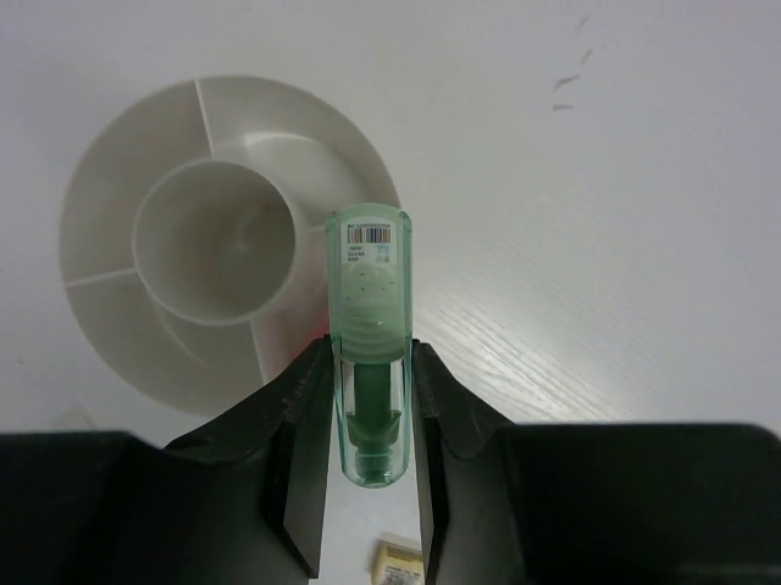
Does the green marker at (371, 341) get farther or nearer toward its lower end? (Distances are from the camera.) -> Farther.
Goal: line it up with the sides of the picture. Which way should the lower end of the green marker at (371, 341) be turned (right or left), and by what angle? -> Turn it left by 1°.
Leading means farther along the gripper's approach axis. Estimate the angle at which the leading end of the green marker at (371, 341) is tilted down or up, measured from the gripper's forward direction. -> Up by 47°.
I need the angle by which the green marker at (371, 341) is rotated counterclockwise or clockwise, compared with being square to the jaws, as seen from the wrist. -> 0°.
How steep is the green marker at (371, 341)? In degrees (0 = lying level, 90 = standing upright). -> 8°.
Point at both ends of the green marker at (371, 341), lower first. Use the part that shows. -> (374, 487) and (369, 204)
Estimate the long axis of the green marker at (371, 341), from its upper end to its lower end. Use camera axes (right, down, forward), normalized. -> x=0.01, y=0.99, z=0.13
